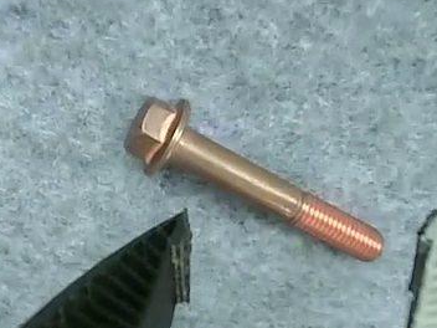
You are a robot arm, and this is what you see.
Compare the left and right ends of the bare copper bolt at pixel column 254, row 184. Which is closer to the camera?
left
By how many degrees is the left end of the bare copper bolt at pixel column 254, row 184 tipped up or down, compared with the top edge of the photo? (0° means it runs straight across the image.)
up by 29°
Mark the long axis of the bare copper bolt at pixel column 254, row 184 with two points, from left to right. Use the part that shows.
column 134, row 118 and column 381, row 253
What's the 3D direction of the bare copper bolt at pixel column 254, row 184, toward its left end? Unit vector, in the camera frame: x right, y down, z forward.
(-0.83, -0.45, -0.32)
